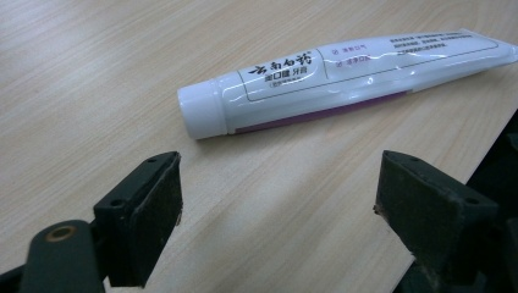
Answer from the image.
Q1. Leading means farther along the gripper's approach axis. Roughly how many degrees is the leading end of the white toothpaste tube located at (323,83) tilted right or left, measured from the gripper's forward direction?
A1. Right by 75 degrees

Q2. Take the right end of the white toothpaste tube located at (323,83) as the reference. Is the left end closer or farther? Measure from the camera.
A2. Closer

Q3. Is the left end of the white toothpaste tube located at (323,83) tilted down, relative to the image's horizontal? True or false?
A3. True

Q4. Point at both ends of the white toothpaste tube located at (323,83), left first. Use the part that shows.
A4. (183,115) and (517,37)

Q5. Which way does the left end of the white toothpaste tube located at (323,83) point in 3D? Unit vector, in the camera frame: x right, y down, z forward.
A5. [-0.95, 0.26, -0.18]

